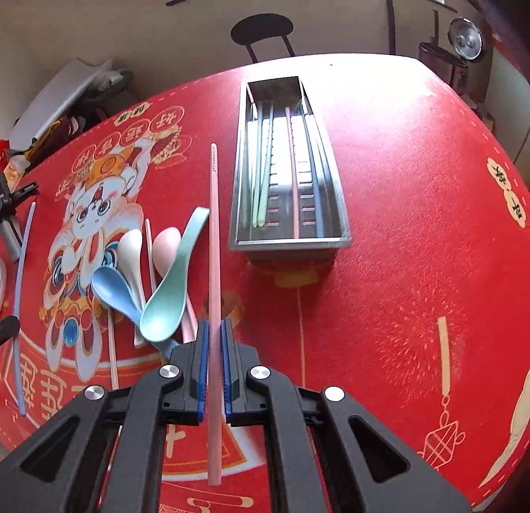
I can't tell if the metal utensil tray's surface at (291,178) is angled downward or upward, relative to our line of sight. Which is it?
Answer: Up
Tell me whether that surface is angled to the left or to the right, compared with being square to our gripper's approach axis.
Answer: Left
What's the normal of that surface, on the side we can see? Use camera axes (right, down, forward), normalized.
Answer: x=-0.14, y=-0.39, z=-0.91
